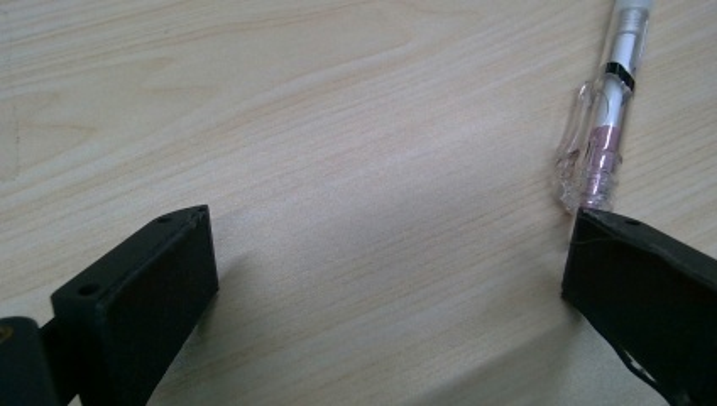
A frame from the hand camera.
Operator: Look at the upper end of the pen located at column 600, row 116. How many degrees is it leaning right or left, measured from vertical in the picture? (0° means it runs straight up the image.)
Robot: right by 18 degrees
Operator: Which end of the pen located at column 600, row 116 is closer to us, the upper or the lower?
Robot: the lower end
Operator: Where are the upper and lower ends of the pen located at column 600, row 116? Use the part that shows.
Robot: column 638, row 0 and column 568, row 213
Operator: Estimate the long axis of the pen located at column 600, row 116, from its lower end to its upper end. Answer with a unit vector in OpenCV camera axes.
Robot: x=0.48, y=-0.80, z=0.36
